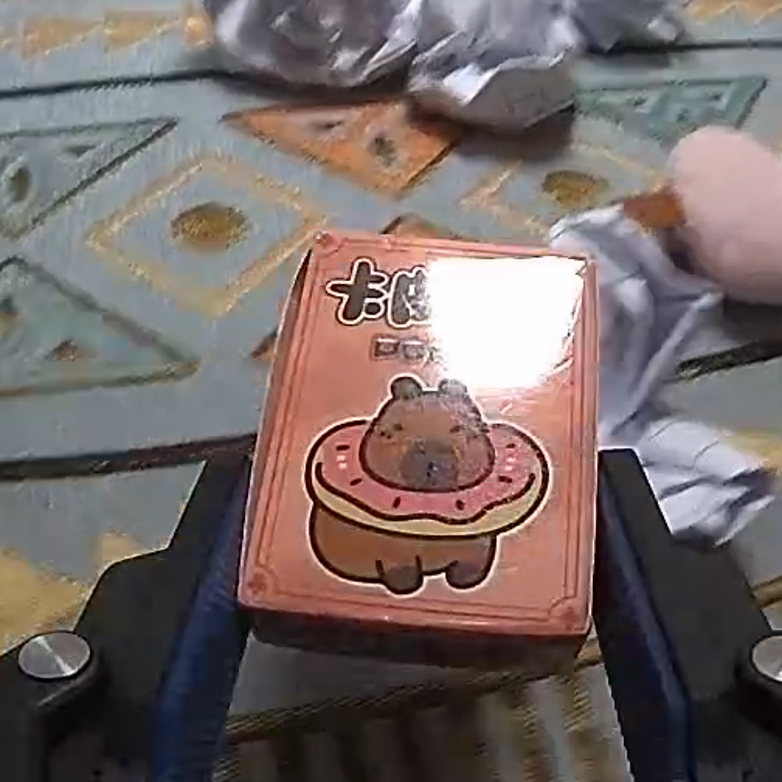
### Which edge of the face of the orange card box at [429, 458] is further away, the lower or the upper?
Upper

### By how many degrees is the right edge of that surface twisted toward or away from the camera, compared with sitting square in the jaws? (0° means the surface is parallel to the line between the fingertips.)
1° toward

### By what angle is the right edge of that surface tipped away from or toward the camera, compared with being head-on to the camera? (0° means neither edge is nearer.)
0°

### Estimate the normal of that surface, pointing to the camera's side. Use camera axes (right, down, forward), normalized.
(-0.03, -0.44, -0.90)

